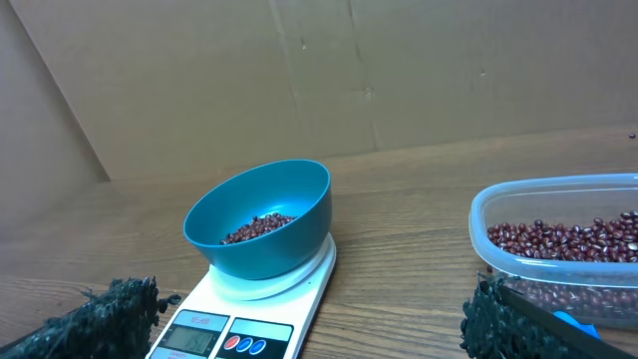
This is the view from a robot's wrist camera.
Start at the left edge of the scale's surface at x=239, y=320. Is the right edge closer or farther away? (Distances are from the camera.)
Closer.
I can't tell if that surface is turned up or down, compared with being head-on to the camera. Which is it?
Up.
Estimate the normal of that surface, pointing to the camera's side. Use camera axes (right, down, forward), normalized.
[-0.29, -0.81, -0.50]
